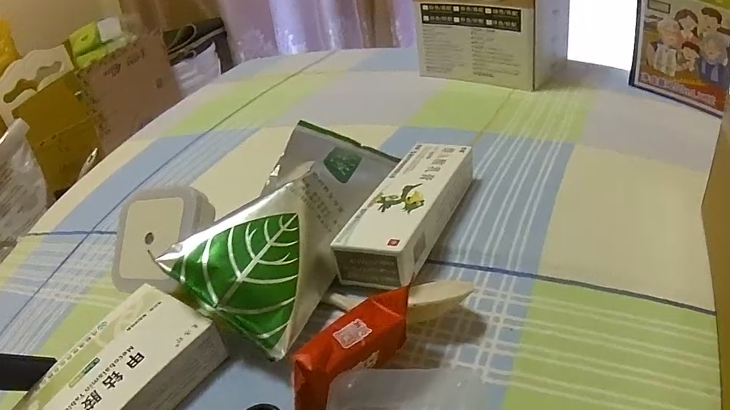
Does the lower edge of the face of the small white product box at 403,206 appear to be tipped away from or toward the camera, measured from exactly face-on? toward
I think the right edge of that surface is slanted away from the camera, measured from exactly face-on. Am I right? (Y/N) N
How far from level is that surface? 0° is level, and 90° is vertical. 2°
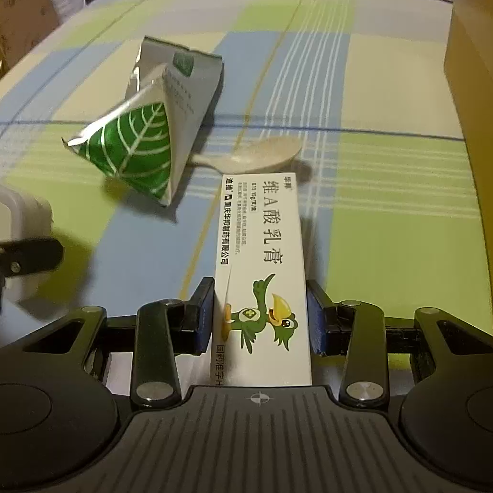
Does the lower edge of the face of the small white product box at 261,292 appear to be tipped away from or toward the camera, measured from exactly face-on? toward
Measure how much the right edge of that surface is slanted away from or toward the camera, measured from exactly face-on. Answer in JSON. {"direction": "toward", "degrees": 5}
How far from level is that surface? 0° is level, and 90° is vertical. 2°
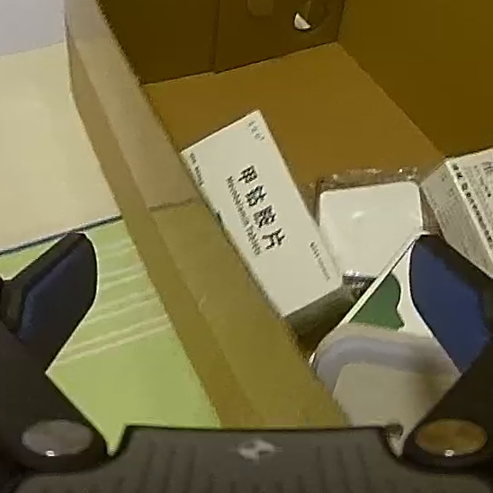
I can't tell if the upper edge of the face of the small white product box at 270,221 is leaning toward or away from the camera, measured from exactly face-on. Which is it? away
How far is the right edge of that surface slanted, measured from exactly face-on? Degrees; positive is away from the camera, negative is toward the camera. -26
